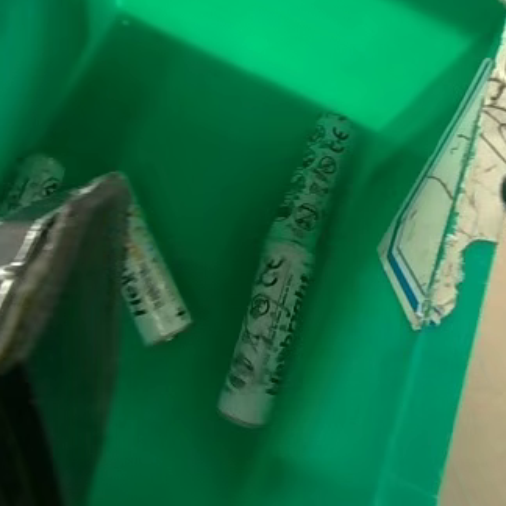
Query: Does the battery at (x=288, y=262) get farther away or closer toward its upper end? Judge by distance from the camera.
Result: Farther away
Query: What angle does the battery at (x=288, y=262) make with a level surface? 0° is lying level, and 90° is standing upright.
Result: 3 degrees
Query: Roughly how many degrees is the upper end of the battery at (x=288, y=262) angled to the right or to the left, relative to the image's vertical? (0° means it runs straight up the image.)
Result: 17 degrees right
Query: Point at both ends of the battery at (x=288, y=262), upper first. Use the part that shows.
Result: (x=334, y=114) and (x=238, y=423)
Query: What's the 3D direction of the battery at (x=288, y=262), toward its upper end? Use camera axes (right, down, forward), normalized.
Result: x=0.31, y=-0.90, z=0.31
